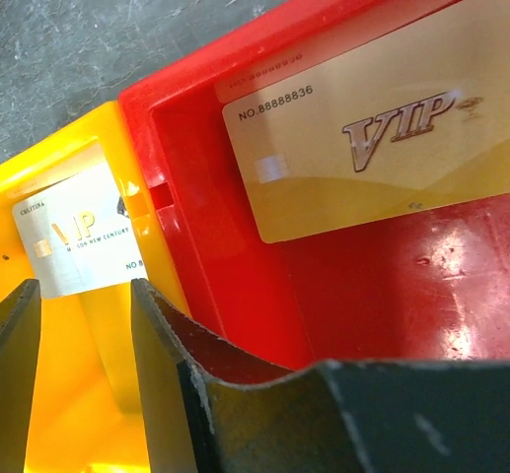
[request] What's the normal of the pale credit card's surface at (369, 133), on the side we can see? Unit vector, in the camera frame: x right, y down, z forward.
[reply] x=-0.24, y=0.23, z=-0.94
